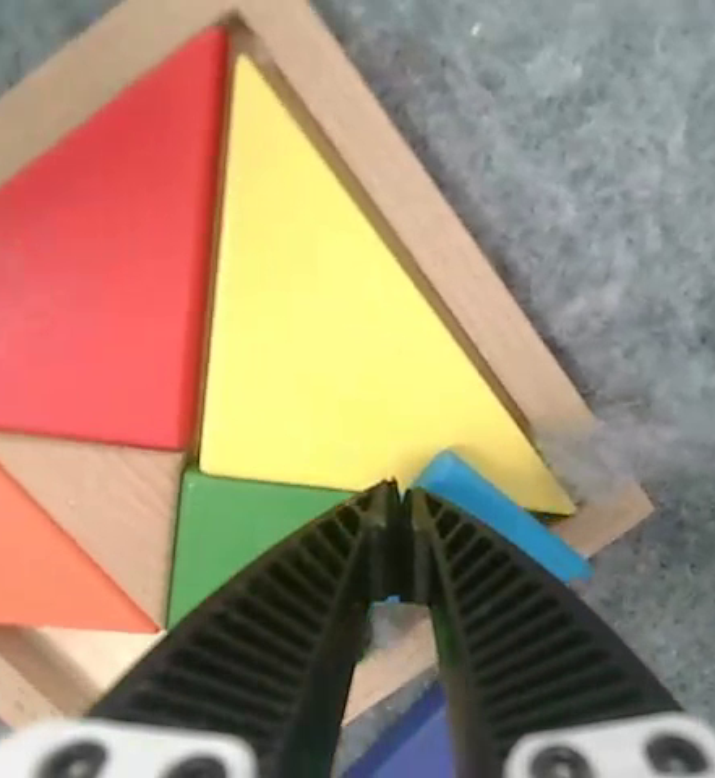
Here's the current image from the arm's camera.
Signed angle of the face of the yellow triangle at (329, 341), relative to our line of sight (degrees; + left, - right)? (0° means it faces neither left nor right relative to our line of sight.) 2
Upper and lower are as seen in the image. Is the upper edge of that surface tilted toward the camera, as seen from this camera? yes
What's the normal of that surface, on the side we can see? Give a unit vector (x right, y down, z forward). (0.01, 0.22, -0.97)
